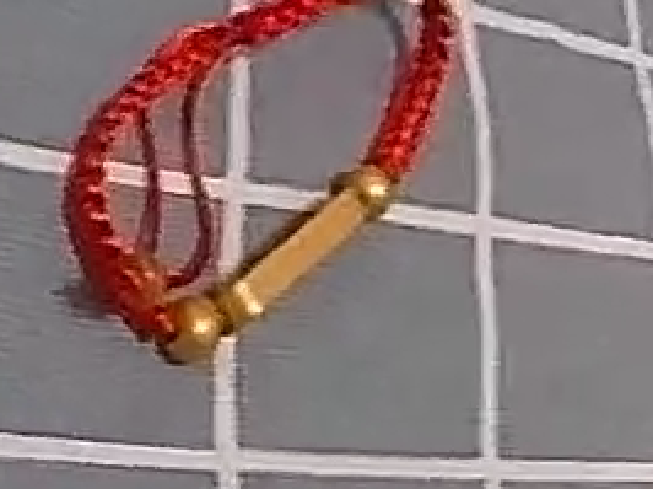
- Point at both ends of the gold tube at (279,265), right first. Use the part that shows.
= (389,174) and (166,352)
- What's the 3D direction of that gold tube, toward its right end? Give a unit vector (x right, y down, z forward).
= [0.62, -0.47, 0.63]
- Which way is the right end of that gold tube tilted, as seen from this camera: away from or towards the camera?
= away
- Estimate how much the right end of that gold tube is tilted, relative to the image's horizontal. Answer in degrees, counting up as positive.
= 39
